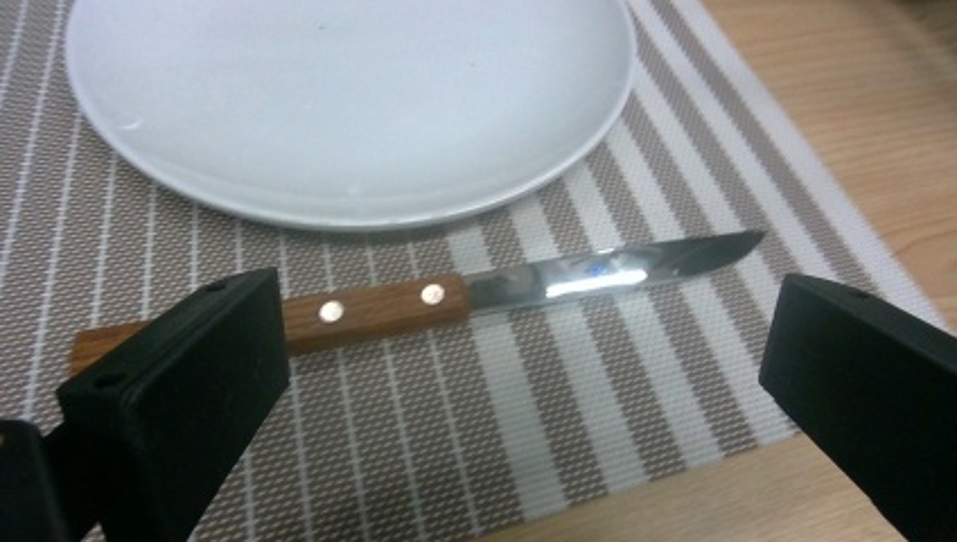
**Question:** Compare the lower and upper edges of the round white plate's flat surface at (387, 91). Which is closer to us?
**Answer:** Lower

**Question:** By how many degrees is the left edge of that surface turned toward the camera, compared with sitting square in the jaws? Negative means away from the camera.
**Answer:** 5

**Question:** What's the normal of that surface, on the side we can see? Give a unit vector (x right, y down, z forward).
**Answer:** [0.08, -0.50, -0.86]

